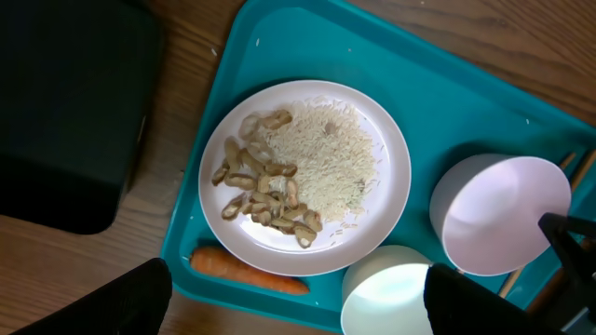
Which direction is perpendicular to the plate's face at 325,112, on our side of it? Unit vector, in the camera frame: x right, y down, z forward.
(0.10, 0.34, -0.93)
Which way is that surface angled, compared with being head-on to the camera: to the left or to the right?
right
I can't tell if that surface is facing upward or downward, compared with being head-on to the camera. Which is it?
down
